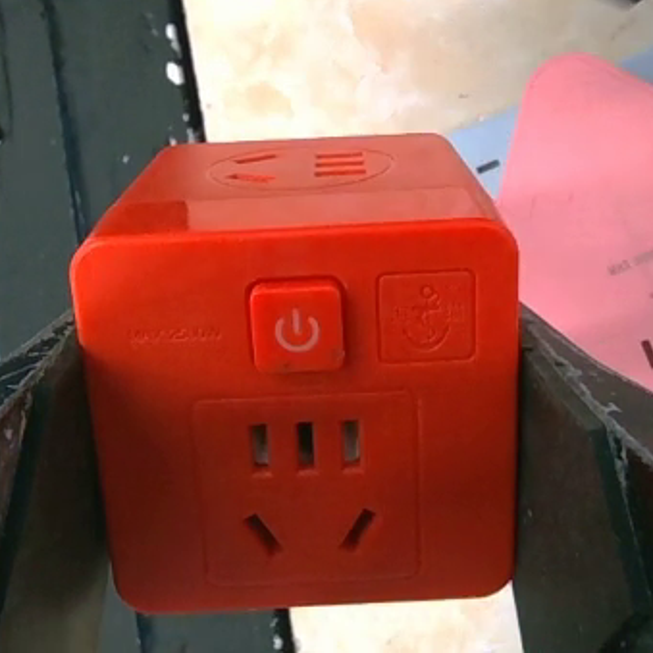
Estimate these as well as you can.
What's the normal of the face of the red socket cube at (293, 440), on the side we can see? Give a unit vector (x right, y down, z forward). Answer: (0.01, 0.39, -0.92)
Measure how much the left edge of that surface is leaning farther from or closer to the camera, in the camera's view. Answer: Farther from the camera by 2°
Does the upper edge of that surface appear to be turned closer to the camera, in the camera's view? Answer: Yes
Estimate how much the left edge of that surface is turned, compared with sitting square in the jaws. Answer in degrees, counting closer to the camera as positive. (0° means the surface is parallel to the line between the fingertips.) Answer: 0
